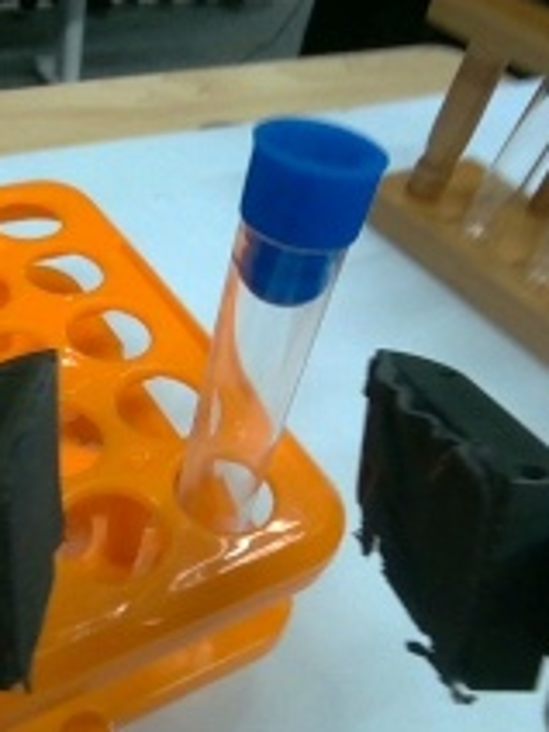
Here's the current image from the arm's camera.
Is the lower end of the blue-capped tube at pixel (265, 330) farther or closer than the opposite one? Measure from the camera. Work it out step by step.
Ends: lower (209, 526); upper (323, 123)
Axis, upper to lower (right, down, forward): x=-0.22, y=0.74, z=0.64
Result: Farther.

